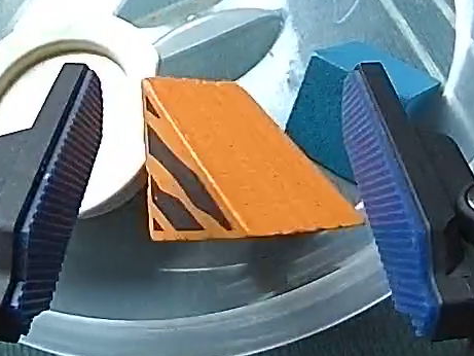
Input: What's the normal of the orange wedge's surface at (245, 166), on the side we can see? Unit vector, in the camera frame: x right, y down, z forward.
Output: [0.36, -0.70, -0.62]
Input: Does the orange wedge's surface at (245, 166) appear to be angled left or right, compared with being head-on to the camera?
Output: Right
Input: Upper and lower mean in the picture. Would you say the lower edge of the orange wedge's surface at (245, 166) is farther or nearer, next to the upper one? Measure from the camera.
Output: Nearer
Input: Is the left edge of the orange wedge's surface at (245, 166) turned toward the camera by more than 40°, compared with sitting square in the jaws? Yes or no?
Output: No
